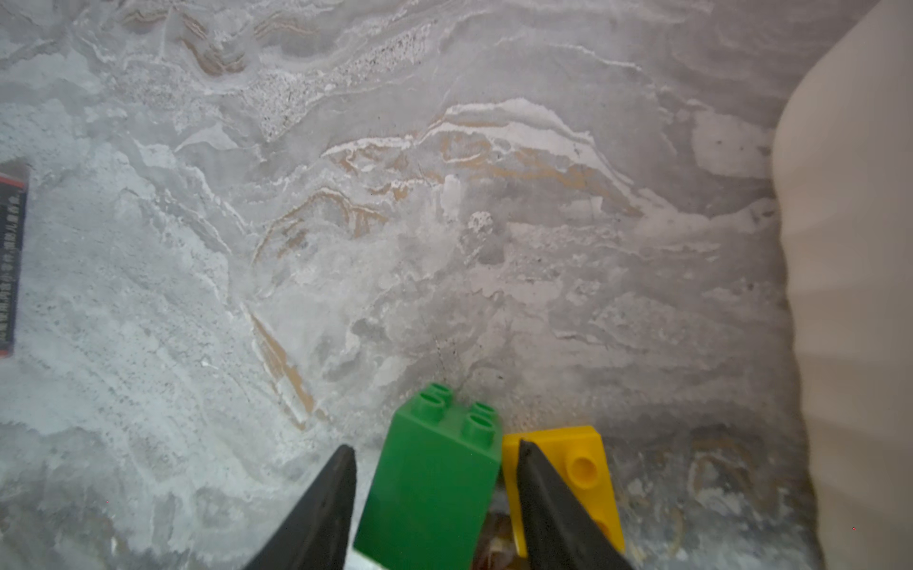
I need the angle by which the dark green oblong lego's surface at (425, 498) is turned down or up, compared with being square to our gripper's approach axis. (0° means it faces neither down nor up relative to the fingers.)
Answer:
35 degrees up.
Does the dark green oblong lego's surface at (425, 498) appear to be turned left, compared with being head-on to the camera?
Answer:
Yes.
